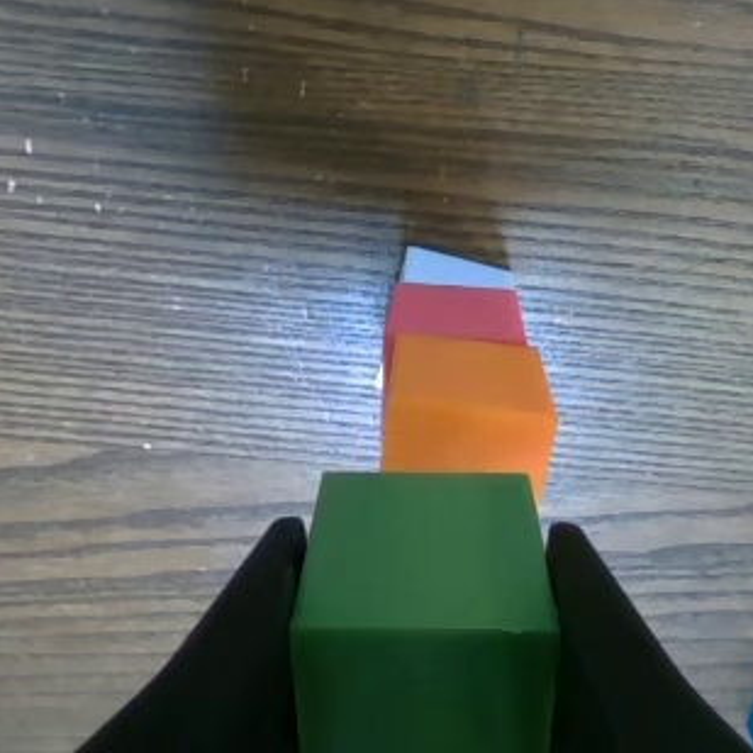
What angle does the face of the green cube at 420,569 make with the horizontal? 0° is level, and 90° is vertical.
84°
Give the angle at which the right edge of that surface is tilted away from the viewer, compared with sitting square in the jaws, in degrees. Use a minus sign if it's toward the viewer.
0
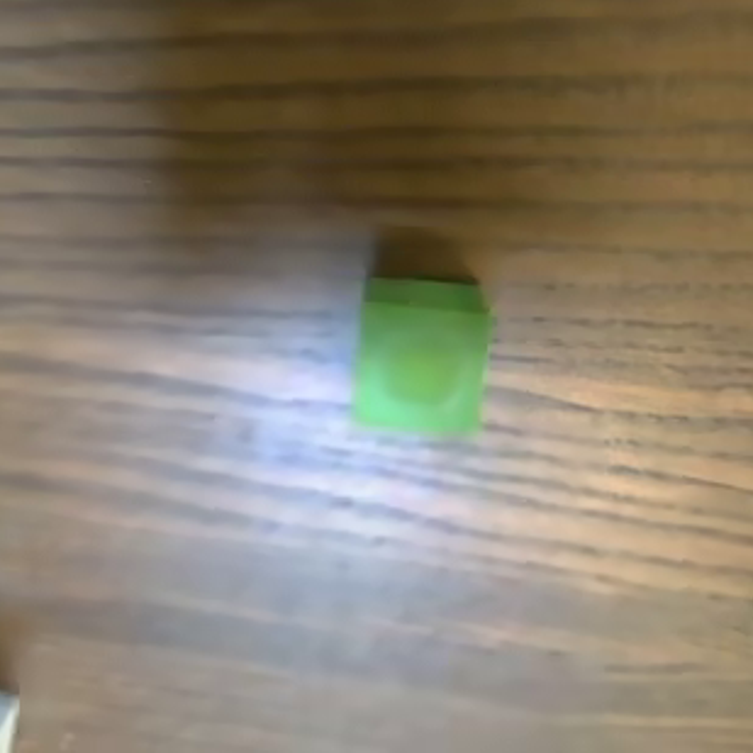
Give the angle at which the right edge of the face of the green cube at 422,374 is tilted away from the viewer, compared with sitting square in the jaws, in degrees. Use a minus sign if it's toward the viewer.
-3
